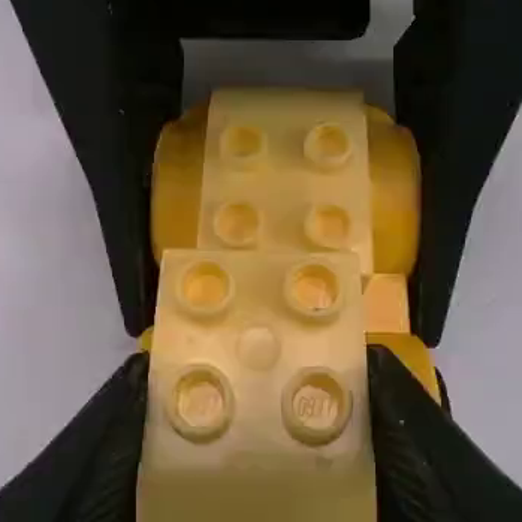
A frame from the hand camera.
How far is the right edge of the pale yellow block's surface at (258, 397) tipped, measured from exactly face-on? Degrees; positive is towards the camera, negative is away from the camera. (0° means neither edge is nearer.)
0
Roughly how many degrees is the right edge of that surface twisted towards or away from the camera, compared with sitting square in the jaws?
0°
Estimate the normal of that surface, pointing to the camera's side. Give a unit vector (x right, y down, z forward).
x=0.00, y=-0.30, z=-0.95
